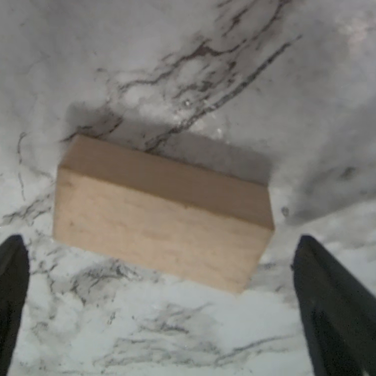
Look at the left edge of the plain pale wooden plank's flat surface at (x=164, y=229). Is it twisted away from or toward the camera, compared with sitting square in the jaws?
Away

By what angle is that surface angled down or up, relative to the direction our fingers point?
Up by 1 degree

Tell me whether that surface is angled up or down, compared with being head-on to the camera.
Down

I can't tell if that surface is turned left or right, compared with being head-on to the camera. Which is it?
Left

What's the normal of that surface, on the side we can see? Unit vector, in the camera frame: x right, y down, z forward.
x=-0.08, y=0.69, z=-0.72

